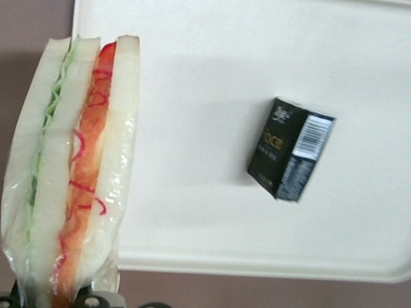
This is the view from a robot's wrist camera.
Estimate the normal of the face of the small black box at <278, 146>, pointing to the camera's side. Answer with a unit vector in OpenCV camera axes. [-0.90, -0.17, -0.40]
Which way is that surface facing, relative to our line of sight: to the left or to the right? left
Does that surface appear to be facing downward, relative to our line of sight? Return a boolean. false
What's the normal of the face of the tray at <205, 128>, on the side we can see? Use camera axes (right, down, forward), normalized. [0.31, 0.34, -0.89]
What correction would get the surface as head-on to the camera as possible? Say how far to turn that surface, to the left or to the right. turn it left by 19°
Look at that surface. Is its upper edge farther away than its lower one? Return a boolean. false
